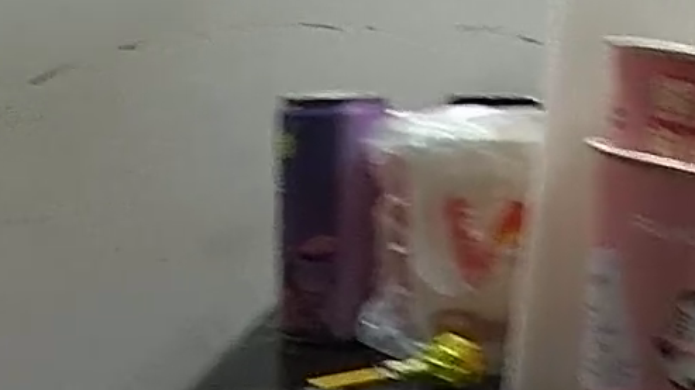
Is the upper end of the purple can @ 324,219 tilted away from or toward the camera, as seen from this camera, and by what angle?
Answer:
toward the camera by 9°
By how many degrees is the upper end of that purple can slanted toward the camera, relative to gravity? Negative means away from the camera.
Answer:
-1
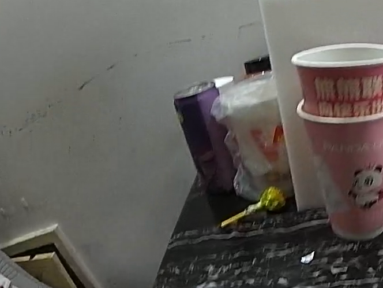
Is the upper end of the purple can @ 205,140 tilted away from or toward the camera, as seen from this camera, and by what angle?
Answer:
toward the camera by 18°
